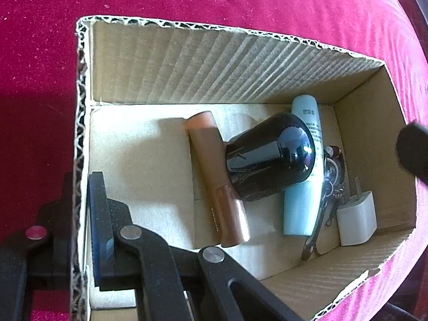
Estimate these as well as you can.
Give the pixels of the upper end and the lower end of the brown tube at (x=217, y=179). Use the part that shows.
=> (x=195, y=115) and (x=235, y=245)
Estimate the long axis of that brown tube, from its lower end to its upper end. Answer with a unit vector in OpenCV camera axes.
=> x=-0.35, y=-0.93, z=0.10
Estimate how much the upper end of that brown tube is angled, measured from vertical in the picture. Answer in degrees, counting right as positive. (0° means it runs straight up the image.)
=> -17
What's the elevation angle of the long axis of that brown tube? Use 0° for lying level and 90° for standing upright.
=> 2°.
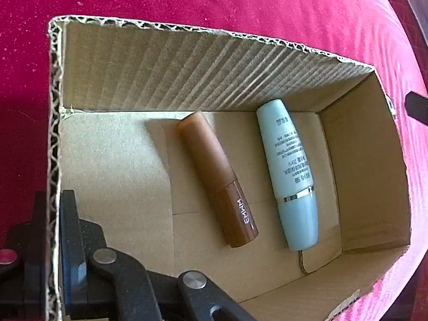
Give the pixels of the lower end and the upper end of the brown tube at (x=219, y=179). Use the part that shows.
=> (x=244, y=244) and (x=188, y=115)
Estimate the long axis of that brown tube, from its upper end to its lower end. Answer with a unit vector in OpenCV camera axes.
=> x=0.45, y=0.89, z=0.00
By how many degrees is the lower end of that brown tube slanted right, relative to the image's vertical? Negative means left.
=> 23
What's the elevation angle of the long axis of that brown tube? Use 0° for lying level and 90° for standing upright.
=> 1°.
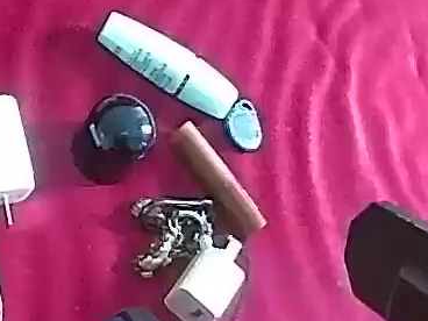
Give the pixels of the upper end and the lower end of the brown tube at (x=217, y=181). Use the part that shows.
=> (x=177, y=128) and (x=256, y=235)
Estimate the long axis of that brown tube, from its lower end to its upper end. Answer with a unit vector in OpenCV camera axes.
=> x=-0.63, y=-0.77, z=0.08
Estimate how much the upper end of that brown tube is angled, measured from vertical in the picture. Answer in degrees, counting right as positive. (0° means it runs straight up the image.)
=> -36
